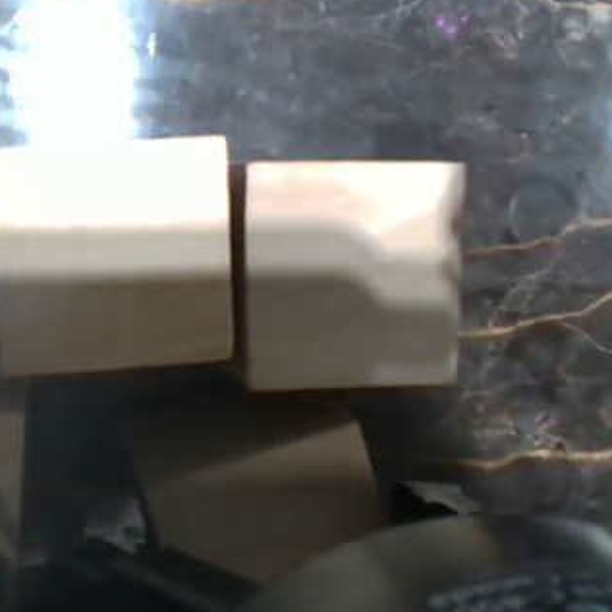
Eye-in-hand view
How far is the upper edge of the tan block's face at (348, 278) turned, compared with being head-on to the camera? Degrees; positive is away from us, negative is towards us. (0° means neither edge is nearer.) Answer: -6
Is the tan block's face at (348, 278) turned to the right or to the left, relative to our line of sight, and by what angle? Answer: to the right by 20 degrees
